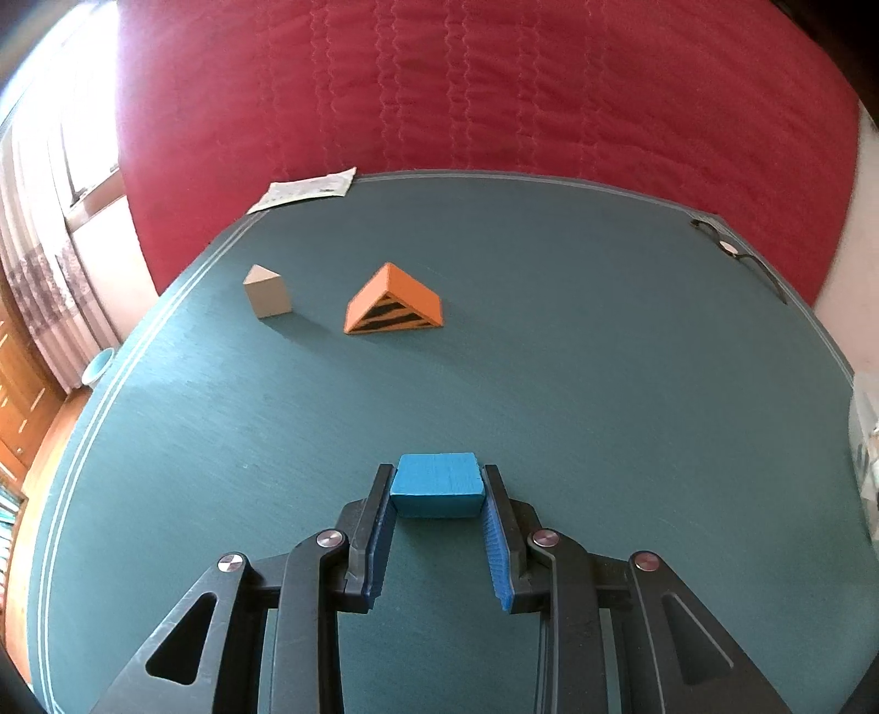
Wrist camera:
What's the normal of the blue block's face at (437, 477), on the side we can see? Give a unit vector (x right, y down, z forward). x=0.01, y=-0.96, z=-0.27
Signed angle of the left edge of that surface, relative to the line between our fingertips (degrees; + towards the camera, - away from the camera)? 0
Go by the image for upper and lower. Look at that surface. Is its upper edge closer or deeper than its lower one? Deeper
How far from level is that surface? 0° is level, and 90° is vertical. 29 degrees
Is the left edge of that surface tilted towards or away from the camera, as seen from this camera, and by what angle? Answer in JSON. {"direction": "none", "degrees": 0}
